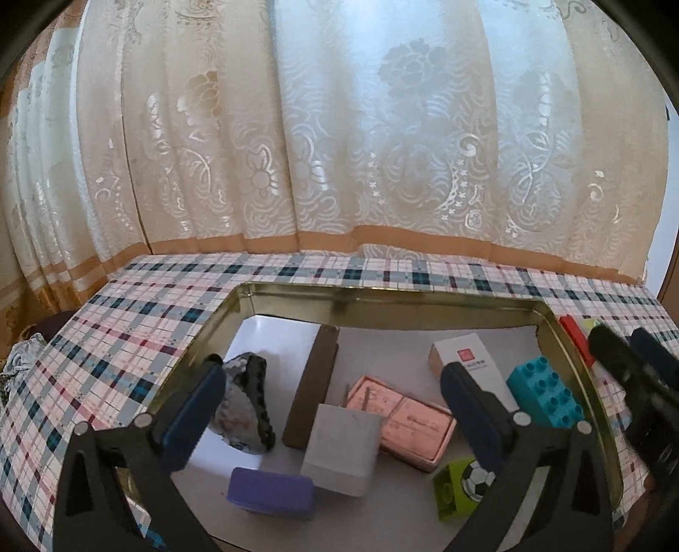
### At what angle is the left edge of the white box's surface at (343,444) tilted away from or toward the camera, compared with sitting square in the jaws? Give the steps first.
Normal (right, down, forward): (-0.16, -0.70, -0.70)
Line between the fingertips: (1.00, 0.01, 0.04)
Result: 11 degrees away from the camera

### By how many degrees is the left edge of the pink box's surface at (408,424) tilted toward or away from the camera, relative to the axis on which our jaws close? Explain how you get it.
Normal (right, down, forward): (-0.06, -0.83, -0.55)
Line between the fingertips: (1.00, 0.01, 0.04)
Result: 5 degrees away from the camera

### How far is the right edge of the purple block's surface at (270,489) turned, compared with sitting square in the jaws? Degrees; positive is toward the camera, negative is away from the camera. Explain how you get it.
Normal (right, down, forward): (-0.02, -0.84, -0.53)
Line between the fingertips: (1.00, 0.01, 0.04)
Result: 3

